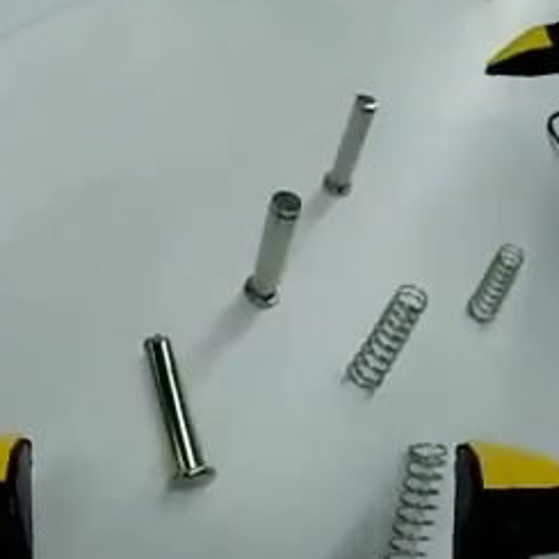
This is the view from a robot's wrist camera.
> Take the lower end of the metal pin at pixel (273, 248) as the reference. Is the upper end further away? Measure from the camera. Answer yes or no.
no
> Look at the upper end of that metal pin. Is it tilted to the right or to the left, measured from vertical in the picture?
right
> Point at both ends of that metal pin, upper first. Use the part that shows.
(289, 191) and (257, 305)
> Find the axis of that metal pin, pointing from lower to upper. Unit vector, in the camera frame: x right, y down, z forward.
(0.19, -0.56, -0.81)
